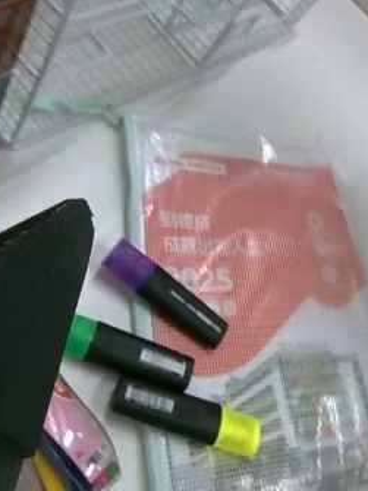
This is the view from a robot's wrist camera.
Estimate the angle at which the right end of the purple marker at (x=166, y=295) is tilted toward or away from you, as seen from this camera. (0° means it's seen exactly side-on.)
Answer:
11° away
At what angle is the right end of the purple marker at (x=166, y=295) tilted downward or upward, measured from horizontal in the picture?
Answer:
38° down
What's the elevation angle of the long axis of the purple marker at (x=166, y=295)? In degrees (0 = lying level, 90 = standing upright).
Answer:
4°
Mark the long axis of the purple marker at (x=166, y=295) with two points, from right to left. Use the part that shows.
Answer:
(x=222, y=338) and (x=110, y=251)
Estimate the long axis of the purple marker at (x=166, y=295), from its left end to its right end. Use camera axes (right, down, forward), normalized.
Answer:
x=0.77, y=0.62, z=0.15
